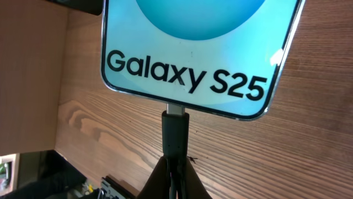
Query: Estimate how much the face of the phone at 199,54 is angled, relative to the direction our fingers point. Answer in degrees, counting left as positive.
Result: 15
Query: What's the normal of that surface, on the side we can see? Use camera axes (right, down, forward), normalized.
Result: x=-0.25, y=0.17, z=-0.95
